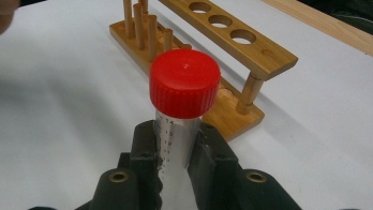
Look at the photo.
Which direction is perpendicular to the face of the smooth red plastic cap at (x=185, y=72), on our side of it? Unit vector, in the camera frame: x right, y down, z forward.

[0.12, -0.61, -0.78]

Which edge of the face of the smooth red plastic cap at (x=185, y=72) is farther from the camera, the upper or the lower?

The upper edge

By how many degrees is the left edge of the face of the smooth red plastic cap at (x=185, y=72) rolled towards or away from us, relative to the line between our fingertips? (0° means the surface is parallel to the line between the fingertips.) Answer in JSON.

{"direction": "away", "degrees": 1}

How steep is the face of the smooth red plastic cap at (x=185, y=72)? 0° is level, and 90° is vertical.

4 degrees

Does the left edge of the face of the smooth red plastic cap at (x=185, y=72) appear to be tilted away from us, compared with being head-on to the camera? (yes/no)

No

